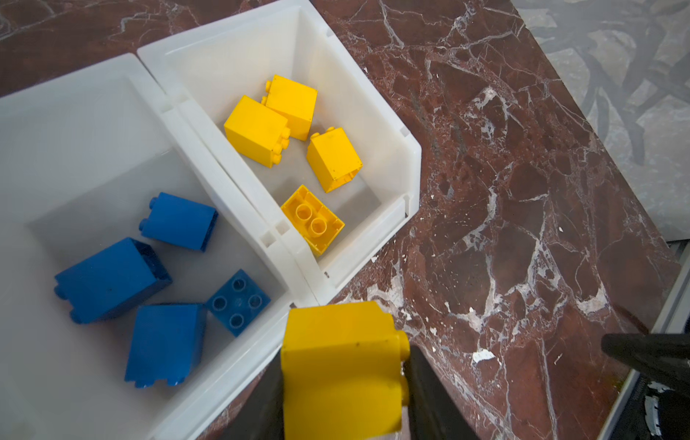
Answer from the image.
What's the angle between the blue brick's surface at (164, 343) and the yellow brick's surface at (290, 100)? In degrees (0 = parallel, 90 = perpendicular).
3°
